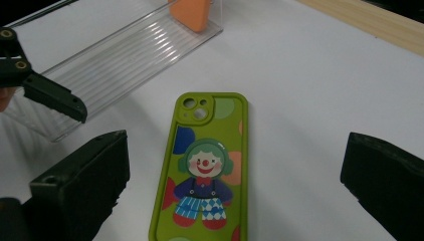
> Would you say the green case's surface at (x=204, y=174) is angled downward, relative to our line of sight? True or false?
False.
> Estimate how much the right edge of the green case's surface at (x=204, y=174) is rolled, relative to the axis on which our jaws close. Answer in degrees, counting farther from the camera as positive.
-6
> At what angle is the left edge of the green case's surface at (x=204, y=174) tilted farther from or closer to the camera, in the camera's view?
Farther by 8 degrees.
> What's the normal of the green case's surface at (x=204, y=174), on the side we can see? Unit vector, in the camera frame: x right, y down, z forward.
[-0.10, -0.51, -0.86]
